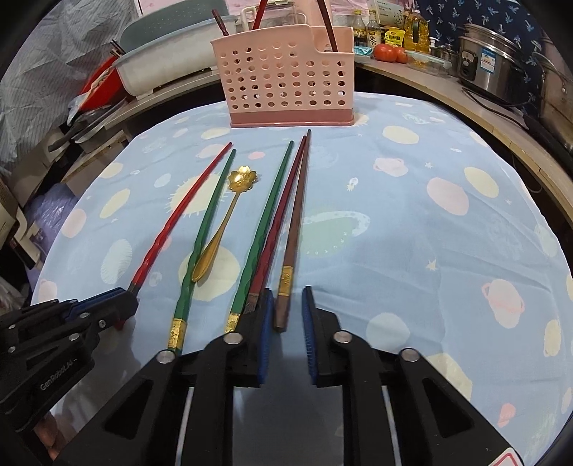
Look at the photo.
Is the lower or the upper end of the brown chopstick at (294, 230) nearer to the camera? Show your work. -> Ends: upper (309, 129); lower (278, 331)
Axis, lower to upper (right, down, forward): [0.14, -0.76, 0.63]
Result: the lower end
